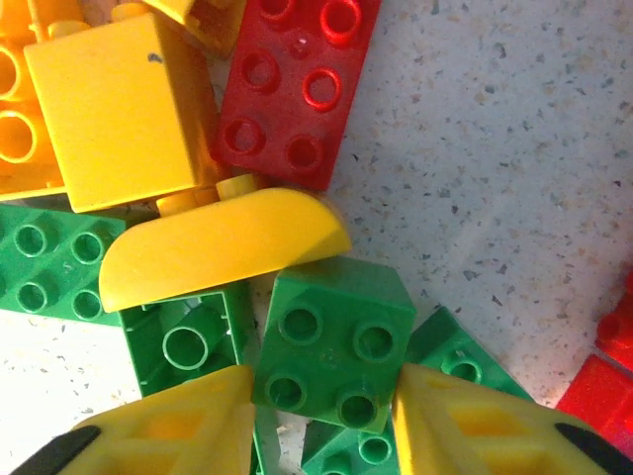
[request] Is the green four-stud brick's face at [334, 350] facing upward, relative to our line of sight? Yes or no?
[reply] No
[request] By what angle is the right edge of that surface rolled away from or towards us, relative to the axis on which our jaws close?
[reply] 3° towards
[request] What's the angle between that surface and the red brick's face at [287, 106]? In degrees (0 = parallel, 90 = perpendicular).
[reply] 5°
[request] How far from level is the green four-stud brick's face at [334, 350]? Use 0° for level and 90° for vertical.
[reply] 3°
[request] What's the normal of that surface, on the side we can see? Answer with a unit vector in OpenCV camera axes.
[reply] (-0.07, 0.12, -0.99)
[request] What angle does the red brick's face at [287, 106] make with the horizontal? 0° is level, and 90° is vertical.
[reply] 3°
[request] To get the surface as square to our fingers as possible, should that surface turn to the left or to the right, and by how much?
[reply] Turn it 1° right
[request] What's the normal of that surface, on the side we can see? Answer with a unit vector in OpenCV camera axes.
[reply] (-0.03, 0.20, -0.98)
